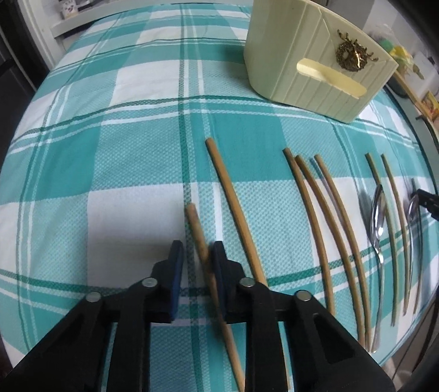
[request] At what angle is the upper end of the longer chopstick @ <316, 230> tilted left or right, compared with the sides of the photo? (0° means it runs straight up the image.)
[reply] 15 degrees left
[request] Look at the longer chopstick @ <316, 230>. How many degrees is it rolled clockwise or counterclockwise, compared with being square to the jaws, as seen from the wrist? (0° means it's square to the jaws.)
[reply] 15 degrees counterclockwise
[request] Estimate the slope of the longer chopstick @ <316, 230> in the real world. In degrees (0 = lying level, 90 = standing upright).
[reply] 0 degrees
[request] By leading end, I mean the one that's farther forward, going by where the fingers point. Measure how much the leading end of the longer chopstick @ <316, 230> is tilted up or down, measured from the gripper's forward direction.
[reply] 57 degrees up
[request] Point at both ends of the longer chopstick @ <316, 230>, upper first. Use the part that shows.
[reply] <285, 148> and <331, 316>
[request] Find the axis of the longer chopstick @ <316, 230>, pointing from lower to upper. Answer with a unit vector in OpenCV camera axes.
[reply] [-0.26, -0.92, 0.29]
